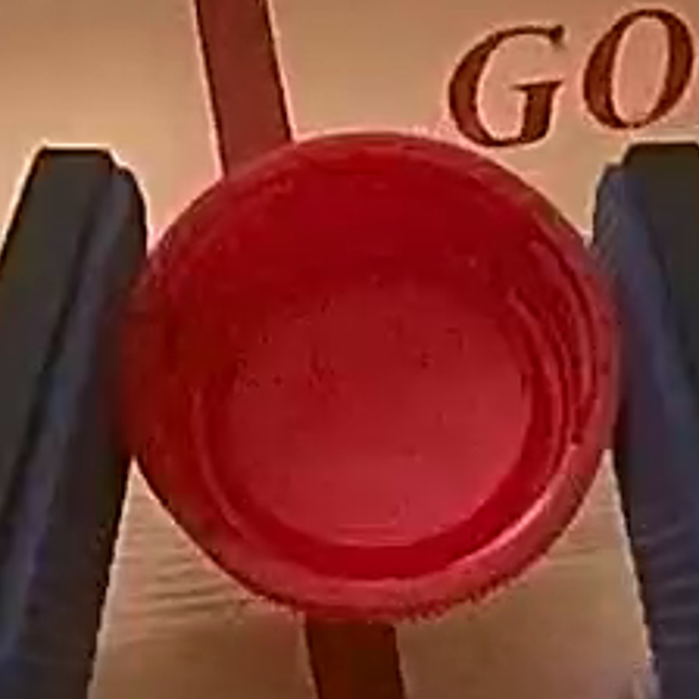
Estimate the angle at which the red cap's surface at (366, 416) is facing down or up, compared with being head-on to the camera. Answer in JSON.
{"direction": "up", "degrees": 6}
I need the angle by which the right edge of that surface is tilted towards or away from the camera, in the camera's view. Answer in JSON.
{"direction": "away", "degrees": 6}
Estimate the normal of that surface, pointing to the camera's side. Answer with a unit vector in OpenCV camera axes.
[0.10, -0.14, -0.99]
